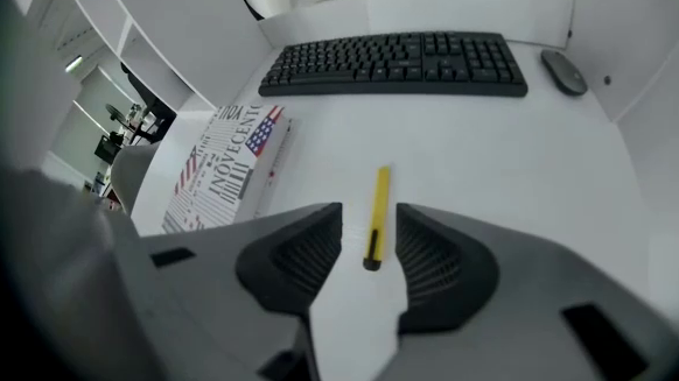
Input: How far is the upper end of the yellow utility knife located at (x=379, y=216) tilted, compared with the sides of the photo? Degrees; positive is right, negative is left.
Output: 6
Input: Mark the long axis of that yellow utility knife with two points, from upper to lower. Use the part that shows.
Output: (x=384, y=165) and (x=372, y=270)
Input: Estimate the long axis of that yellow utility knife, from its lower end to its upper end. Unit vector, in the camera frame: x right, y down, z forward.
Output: (0.20, -0.96, 0.18)
